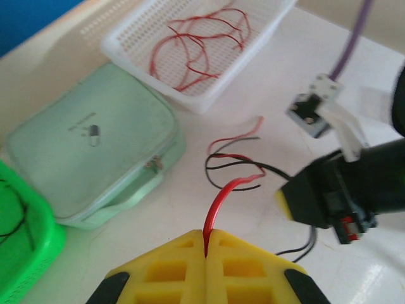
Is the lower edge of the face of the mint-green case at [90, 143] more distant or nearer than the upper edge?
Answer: Nearer
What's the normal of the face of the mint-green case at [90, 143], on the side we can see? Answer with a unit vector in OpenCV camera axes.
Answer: x=-0.09, y=-0.40, z=-0.91
